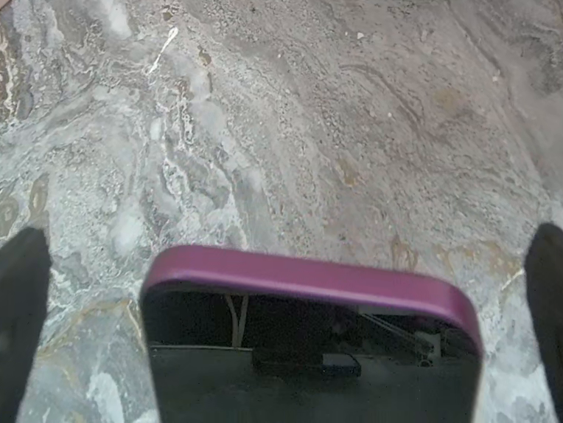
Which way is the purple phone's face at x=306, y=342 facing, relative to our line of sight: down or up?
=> Down.
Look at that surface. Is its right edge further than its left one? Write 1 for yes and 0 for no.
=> 0
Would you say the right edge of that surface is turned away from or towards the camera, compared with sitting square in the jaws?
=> Towards.
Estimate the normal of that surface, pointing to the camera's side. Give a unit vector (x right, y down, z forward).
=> (-0.17, 0.70, -0.69)
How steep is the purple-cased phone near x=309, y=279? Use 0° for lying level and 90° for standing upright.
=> 1°.
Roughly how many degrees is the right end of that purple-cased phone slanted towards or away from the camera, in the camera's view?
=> 5° towards.
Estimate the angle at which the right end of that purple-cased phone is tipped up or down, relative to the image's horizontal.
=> 8° down.
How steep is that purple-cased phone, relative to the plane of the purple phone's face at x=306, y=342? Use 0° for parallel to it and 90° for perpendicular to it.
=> 0°.
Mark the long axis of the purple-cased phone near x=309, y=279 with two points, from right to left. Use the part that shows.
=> x=479, y=303 and x=148, y=257
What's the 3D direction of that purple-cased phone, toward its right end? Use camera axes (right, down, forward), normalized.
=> (0.98, 0.10, -0.14)
